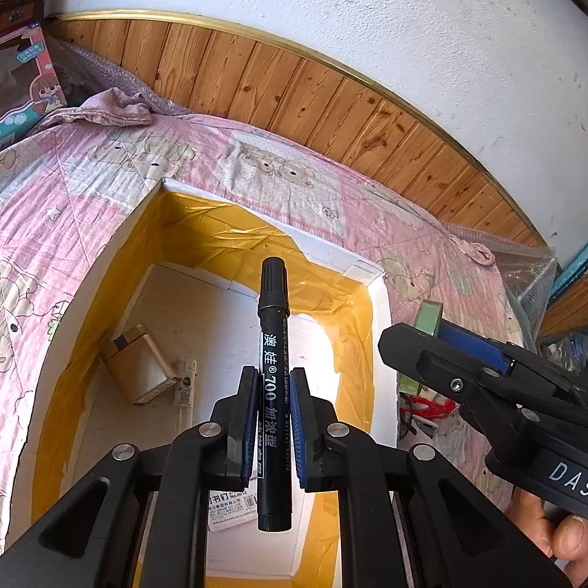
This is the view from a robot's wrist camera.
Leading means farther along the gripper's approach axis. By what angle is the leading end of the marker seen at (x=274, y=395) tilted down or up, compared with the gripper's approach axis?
Up by 42°.
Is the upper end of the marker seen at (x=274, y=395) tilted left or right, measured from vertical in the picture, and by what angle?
Left by 1°.
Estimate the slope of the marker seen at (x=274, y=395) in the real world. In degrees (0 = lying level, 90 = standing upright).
1°.
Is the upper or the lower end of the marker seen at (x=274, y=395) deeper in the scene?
Upper.
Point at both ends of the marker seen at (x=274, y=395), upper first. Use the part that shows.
(x=273, y=256) and (x=276, y=532)
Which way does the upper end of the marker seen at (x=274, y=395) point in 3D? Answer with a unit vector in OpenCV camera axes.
x=-0.05, y=-0.83, z=0.55
